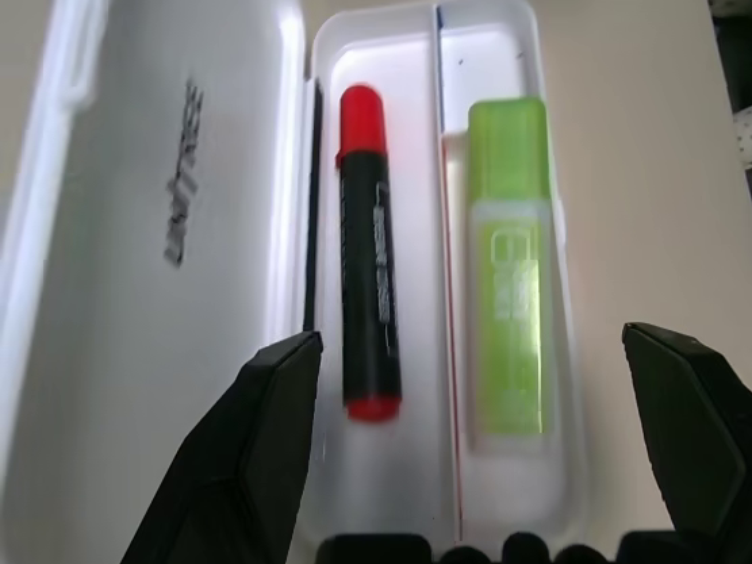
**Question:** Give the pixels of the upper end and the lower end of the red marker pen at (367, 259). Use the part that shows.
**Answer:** (361, 85) and (373, 421)

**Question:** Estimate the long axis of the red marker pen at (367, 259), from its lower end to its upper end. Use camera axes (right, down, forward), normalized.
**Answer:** (-0.03, -0.92, 0.39)

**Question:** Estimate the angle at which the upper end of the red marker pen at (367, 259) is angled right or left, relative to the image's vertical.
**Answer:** 2° left

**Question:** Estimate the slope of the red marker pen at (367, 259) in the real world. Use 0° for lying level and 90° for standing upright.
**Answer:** 0°

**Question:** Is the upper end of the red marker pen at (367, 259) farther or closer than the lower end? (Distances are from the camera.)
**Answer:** Farther

